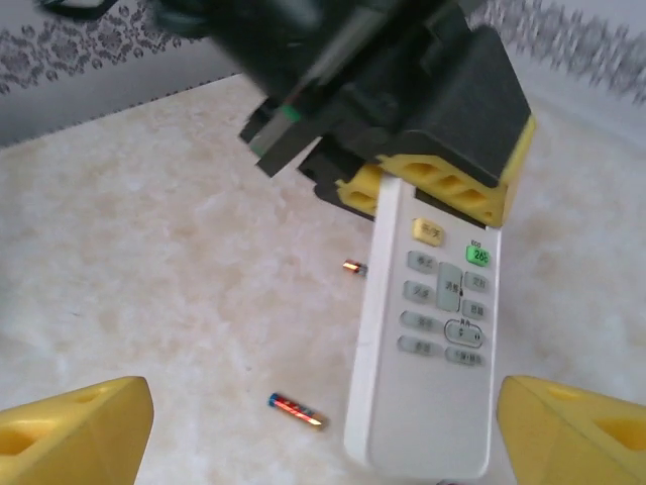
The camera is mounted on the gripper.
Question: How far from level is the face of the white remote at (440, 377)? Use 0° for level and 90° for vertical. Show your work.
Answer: Normal (right, down, forward): (0.46, -0.16, -0.87)
Up: (0.00, -0.65, -0.76)
Result: 40 degrees

